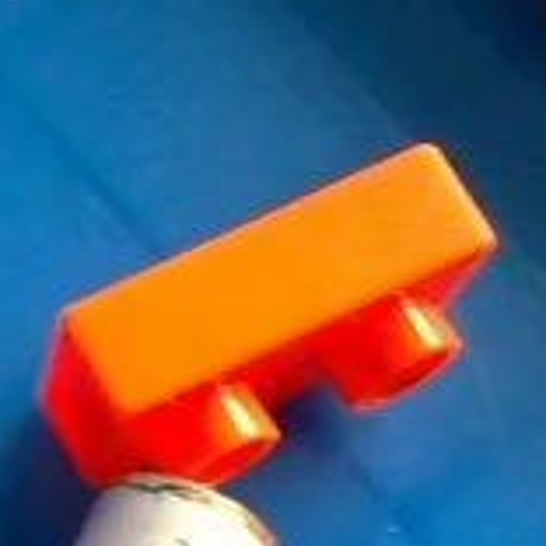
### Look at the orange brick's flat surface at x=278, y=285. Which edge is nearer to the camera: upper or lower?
Lower.

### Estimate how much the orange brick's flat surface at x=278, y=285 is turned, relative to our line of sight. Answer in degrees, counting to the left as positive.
-13

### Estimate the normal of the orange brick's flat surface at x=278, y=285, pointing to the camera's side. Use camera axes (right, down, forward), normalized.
(0.20, -0.50, -0.84)

